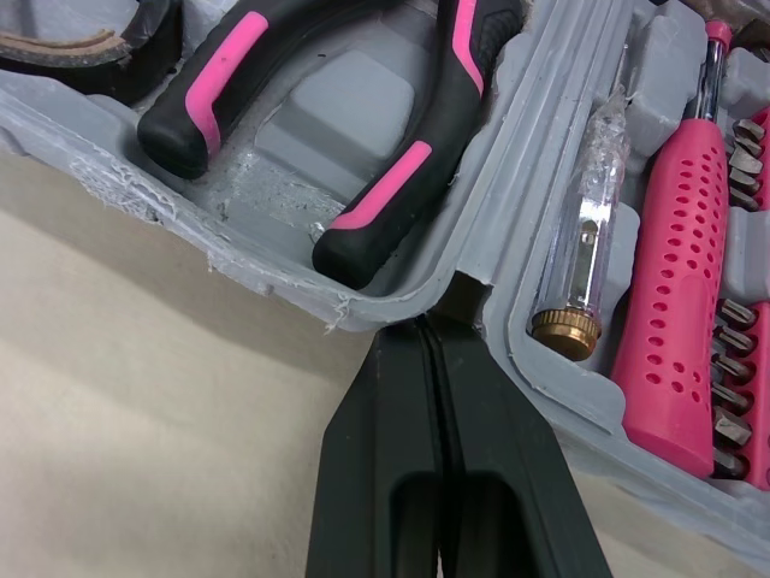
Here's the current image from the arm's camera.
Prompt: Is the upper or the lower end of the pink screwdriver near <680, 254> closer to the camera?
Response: The lower end

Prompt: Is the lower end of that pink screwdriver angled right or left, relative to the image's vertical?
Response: Left

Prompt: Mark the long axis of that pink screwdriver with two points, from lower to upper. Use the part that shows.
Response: <648, 463> and <716, 20>

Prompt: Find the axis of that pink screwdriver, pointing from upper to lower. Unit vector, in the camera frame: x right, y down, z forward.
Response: [-0.41, 0.78, -0.47]

